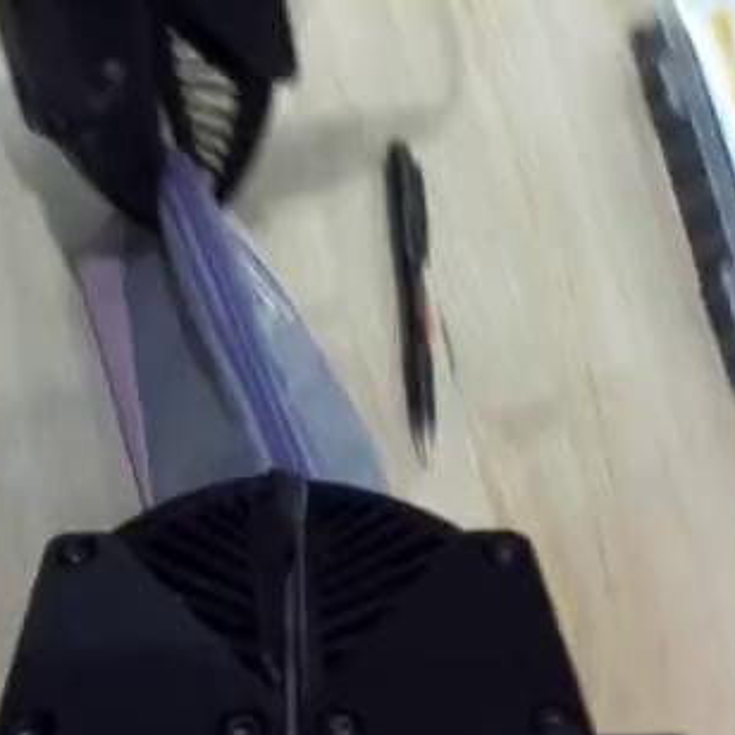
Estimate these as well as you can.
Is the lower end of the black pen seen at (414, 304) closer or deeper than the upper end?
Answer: closer
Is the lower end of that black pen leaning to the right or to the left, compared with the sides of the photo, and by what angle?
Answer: to the right by 4°
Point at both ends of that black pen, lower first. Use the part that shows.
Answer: (424, 461) and (403, 141)
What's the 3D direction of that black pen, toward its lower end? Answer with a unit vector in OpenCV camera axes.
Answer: (0.06, 0.97, -0.23)
